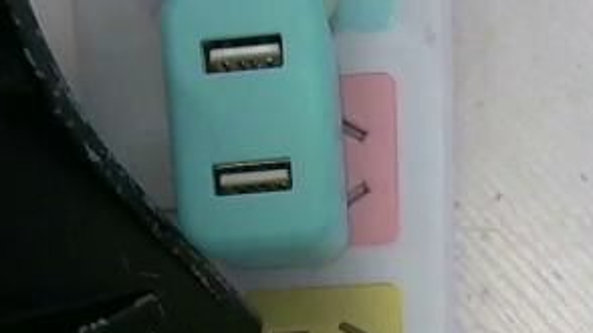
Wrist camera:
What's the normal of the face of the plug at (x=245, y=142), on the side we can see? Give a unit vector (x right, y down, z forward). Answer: [-0.08, -0.15, -0.99]
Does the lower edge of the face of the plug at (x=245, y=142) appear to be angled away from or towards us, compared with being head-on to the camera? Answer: towards us
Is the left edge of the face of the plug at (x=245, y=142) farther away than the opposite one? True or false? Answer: true
